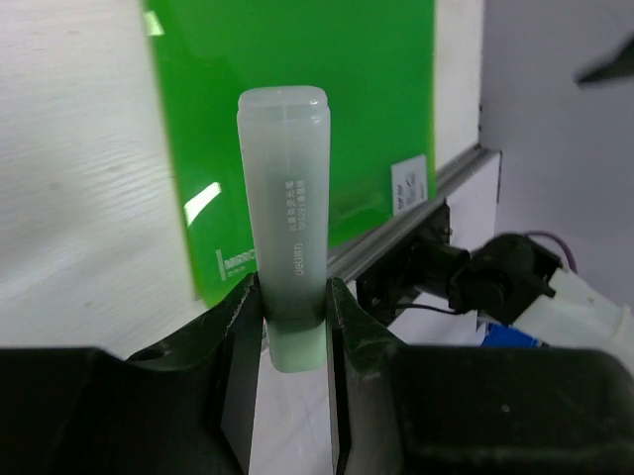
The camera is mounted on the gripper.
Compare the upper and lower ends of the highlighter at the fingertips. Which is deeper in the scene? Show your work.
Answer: Ends: upper 282,86; lower 298,372
Axis, lower to upper (right, down, forward): (0.00, -0.78, -0.62)
Result: The lower end.
